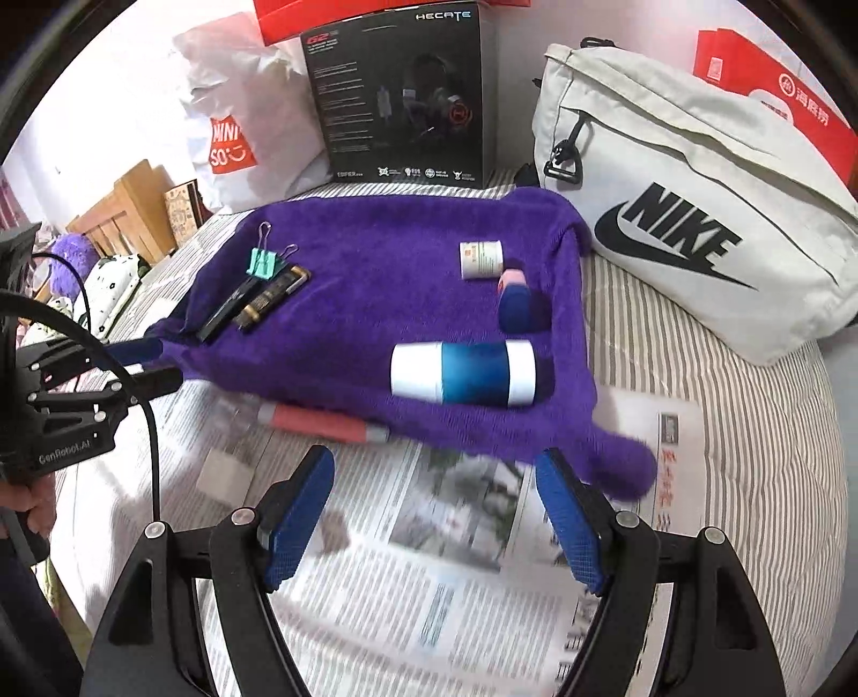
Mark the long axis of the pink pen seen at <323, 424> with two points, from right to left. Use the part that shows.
<389, 436> and <258, 411>

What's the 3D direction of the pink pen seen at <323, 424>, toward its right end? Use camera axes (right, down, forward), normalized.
x=0.98, y=0.10, z=-0.15

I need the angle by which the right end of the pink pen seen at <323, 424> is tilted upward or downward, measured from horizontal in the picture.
11° down

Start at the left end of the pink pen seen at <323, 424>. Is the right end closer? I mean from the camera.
yes

